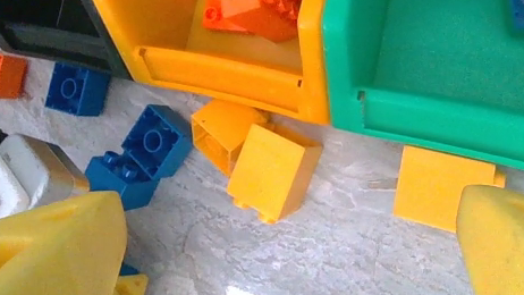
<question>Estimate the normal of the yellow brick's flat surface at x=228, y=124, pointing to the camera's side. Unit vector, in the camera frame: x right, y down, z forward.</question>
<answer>(0.05, -0.49, -0.87)</answer>
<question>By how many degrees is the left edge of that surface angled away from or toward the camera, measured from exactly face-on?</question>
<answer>0°</answer>
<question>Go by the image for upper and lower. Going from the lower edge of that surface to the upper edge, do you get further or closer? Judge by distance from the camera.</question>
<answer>Further</answer>
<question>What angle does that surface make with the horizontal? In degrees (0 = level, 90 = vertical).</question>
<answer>43°</answer>
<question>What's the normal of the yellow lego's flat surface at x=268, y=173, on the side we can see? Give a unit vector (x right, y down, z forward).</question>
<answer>(-0.40, 0.03, -0.91)</answer>
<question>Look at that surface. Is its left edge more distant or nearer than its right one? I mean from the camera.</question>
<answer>More distant</answer>
